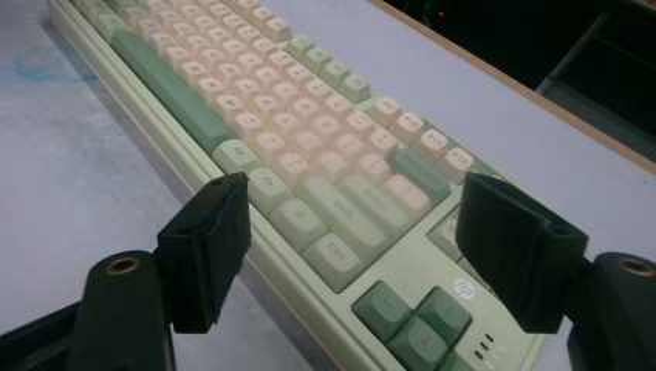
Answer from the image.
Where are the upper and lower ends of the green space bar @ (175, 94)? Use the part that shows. (116, 32) and (224, 145)
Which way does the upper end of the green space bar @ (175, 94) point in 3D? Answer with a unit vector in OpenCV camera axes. x=-0.68, y=-0.64, z=0.36
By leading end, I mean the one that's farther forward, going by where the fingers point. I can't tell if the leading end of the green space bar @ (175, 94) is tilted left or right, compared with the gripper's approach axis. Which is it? Left
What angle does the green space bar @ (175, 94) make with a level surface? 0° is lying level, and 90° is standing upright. 0°
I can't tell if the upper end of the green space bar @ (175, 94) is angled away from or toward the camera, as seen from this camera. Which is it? Away from the camera
